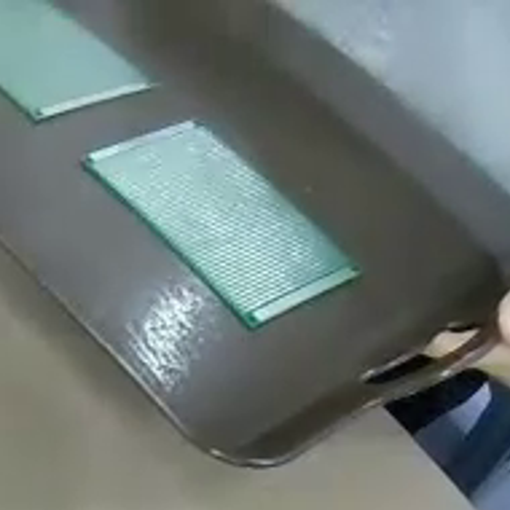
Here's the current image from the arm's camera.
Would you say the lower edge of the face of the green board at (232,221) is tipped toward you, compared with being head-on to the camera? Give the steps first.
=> Normal (right, down, forward): x=0.33, y=-0.67, z=-0.67
Result: Yes.
